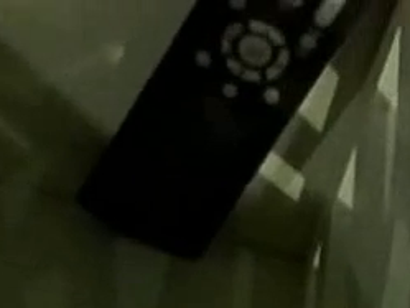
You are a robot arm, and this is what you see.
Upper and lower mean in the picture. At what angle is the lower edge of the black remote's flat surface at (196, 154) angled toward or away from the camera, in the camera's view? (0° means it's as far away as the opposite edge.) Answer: 41° away
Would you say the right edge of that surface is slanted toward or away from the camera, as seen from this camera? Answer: toward
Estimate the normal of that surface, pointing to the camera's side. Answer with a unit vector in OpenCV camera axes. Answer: [-0.23, 0.64, -0.73]
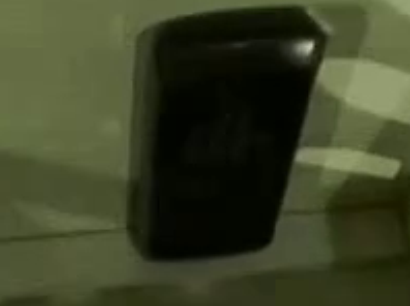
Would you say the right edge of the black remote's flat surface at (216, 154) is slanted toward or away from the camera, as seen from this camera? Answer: away
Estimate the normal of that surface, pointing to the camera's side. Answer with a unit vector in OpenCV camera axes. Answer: [0.12, 0.88, -0.46]
